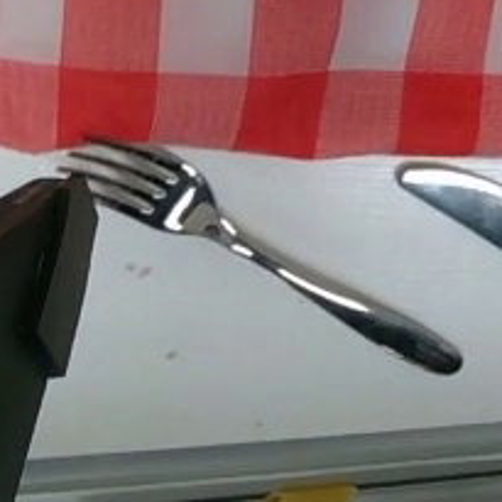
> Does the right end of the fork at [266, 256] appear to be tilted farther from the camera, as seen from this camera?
Yep
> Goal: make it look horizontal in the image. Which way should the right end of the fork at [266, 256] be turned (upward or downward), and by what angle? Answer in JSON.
{"turn": "up", "degrees": 31}
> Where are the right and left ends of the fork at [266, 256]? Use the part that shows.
[460, 370] and [74, 141]
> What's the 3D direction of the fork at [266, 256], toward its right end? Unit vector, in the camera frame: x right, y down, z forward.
(0.77, 0.46, 0.44)
